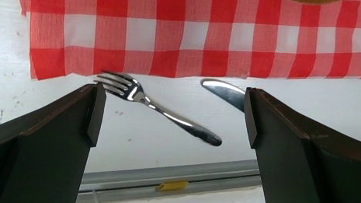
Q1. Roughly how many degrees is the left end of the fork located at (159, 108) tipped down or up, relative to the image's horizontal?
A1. 31 degrees up

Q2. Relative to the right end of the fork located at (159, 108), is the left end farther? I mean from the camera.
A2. No

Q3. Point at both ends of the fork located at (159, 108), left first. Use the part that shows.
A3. (98, 72) and (221, 145)

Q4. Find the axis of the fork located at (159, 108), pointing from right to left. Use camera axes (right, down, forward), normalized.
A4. (-0.74, -0.46, -0.49)

